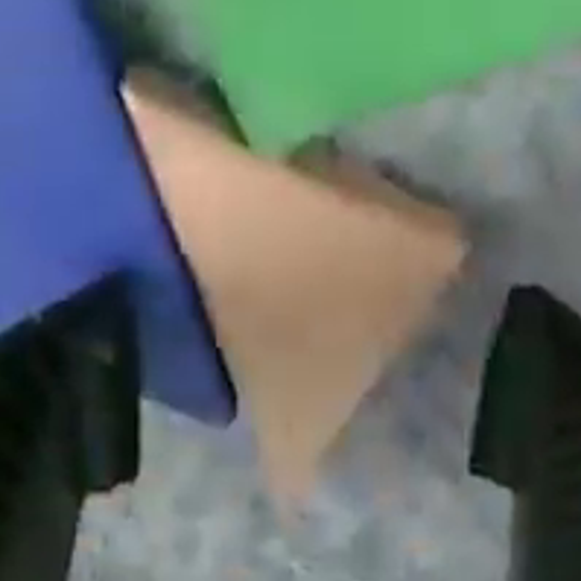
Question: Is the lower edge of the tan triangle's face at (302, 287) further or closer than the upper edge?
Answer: further

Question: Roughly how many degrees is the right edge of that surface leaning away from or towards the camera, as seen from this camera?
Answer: away from the camera by 2°

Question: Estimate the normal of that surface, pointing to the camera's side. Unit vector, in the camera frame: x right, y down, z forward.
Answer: [0.02, 0.60, -0.80]

